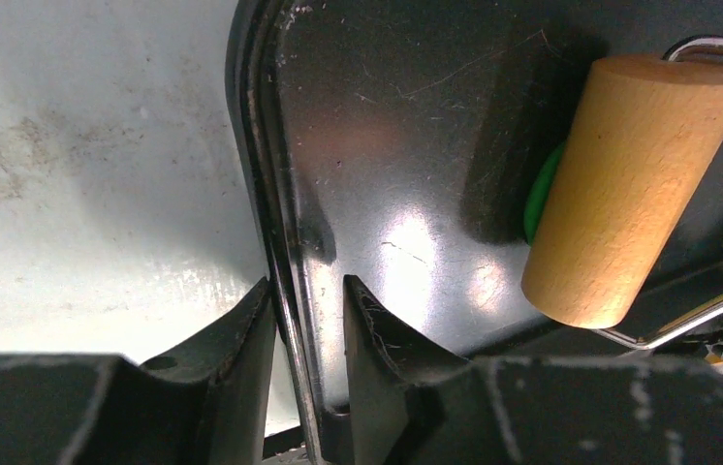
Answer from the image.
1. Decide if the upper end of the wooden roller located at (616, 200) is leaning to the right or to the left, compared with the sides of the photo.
right
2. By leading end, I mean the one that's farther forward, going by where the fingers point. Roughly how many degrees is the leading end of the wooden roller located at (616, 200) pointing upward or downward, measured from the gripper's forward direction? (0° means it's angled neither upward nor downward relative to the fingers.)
up by 70°
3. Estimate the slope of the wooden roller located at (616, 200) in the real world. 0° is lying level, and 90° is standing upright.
7°
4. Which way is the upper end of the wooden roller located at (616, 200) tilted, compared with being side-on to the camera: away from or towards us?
towards
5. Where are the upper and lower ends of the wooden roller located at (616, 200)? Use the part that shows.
(667, 55) and (572, 326)
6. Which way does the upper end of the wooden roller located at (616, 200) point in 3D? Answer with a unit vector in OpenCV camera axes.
x=0.00, y=-0.86, z=-0.51
